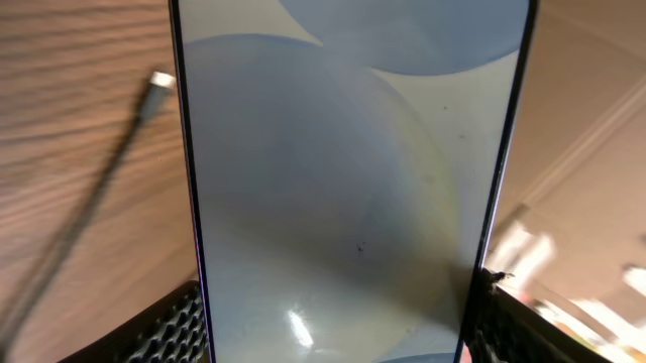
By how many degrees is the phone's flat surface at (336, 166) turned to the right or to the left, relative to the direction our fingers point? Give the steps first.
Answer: Normal (right, down, forward): (0.01, 0.38, -0.92)
Fingers: (0.01, -0.44, 0.90)
Result: 1° to the right
